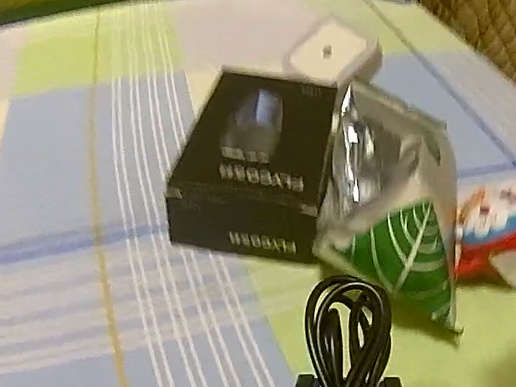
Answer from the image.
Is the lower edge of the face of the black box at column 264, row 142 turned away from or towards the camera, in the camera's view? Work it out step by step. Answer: Normal (right, down, forward): x=0.07, y=-0.75, z=-0.66
Result: towards
